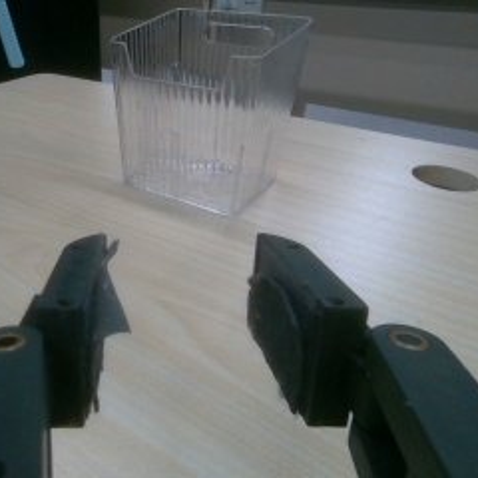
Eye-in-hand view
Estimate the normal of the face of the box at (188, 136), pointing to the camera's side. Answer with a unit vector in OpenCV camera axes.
[-0.42, 0.49, -0.76]

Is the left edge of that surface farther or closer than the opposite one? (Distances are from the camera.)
farther

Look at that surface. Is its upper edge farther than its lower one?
nope

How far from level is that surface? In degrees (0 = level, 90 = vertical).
89 deg

